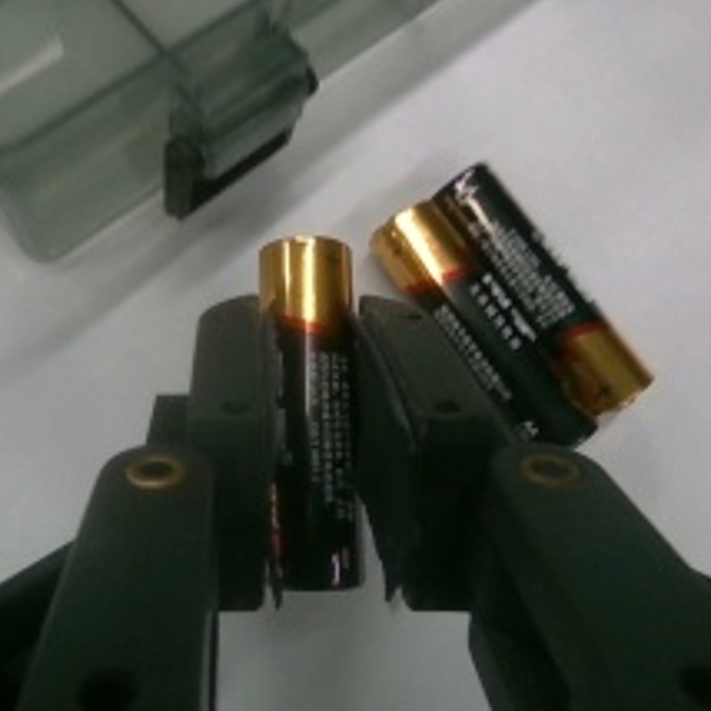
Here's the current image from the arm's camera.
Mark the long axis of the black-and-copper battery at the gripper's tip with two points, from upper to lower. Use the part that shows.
(312, 236) and (324, 589)
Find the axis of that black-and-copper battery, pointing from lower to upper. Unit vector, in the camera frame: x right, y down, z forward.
[-0.04, -0.98, 0.18]
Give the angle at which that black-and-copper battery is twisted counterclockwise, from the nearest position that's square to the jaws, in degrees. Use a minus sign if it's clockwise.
1
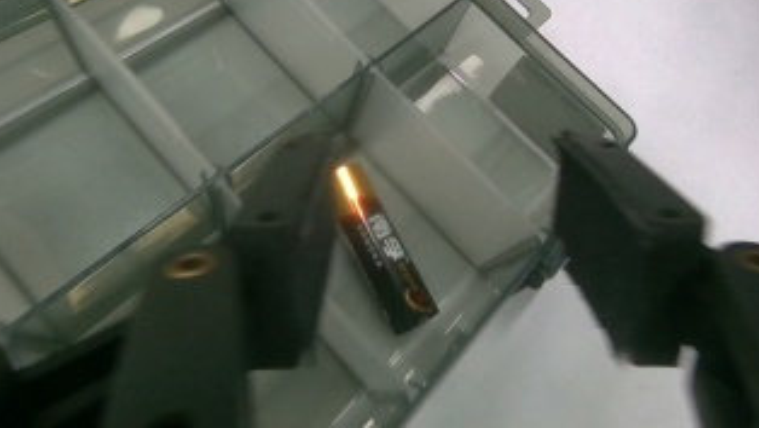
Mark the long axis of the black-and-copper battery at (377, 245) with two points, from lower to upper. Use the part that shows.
(418, 324) and (337, 168)
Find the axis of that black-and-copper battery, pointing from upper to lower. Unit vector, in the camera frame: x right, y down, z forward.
[0.47, 0.88, -0.12]
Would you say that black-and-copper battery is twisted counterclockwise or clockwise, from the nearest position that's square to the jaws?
CCW
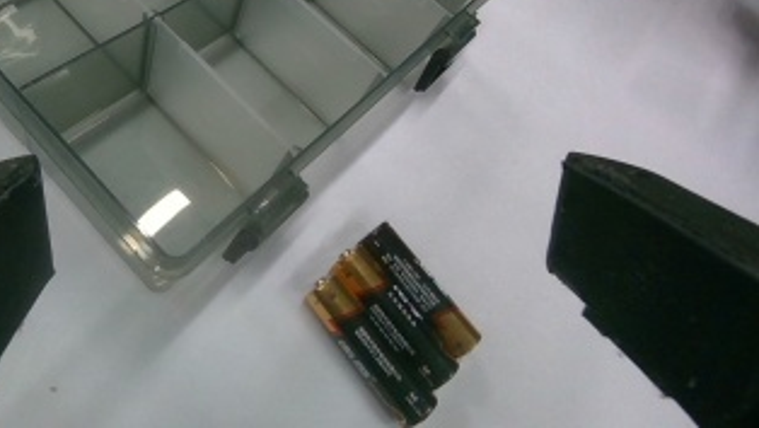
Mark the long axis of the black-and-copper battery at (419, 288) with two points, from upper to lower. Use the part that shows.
(373, 232) and (471, 350)
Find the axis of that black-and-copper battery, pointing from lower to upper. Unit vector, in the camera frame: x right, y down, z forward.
[-0.64, -0.77, 0.00]
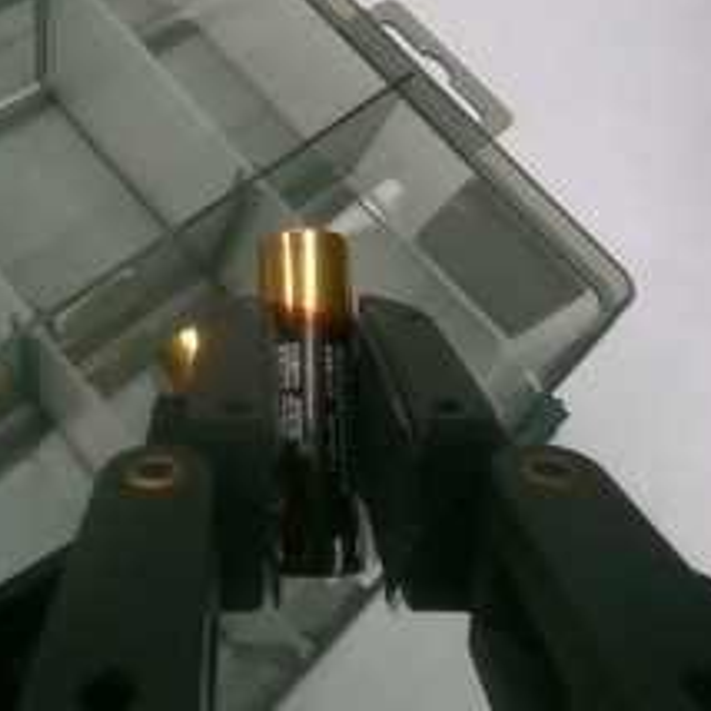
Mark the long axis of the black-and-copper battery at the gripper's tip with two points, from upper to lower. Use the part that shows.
(304, 229) and (323, 573)
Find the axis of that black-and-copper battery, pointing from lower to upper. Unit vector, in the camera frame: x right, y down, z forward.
[-0.06, -1.00, 0.05]
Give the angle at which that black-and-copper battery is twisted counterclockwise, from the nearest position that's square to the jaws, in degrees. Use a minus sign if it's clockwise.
3
